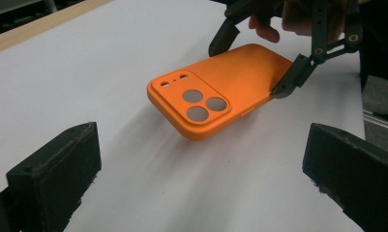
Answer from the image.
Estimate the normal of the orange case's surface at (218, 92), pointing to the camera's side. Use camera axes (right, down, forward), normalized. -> (0.14, -0.65, -0.75)
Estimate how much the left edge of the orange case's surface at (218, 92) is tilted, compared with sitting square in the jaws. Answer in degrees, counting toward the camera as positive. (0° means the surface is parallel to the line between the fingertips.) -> 6
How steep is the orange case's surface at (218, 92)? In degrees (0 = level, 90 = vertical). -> 2 degrees
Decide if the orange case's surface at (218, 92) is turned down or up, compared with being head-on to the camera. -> up
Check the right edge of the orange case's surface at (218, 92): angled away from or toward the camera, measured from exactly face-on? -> away
